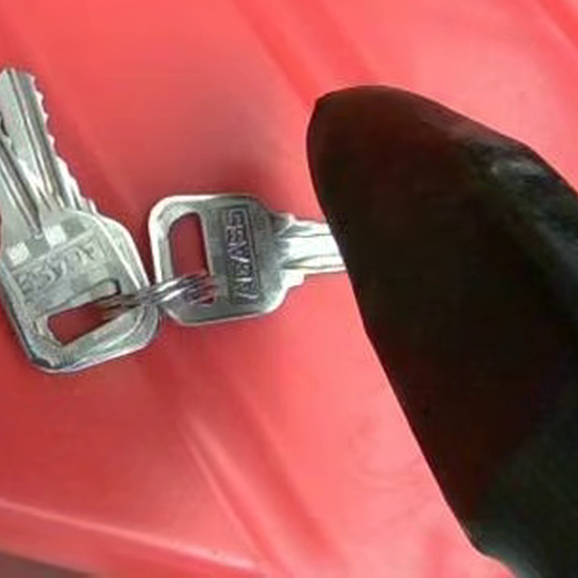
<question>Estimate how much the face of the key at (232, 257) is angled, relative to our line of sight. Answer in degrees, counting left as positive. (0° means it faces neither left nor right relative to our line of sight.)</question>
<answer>-17</answer>
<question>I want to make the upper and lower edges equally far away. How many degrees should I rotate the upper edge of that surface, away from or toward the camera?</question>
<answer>Turn it 9° toward the camera.</answer>
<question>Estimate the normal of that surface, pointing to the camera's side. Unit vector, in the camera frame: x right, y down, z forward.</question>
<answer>x=0.36, y=-0.12, z=-0.93</answer>
